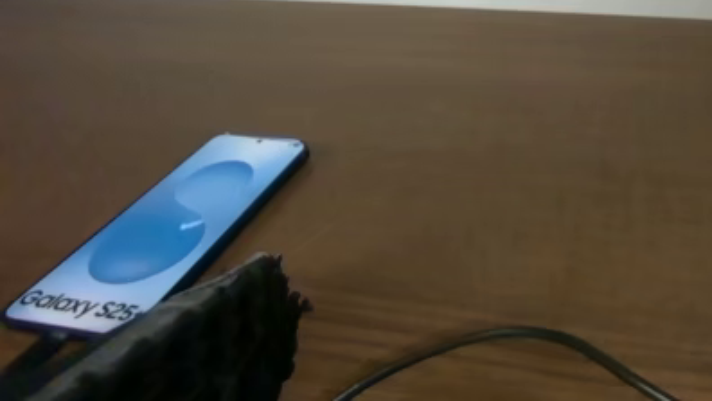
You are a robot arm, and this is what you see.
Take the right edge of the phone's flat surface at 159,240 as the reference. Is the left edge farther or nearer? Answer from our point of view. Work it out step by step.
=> Normal (right, down, forward): (-0.20, -0.76, -0.62)
Result: Farther.
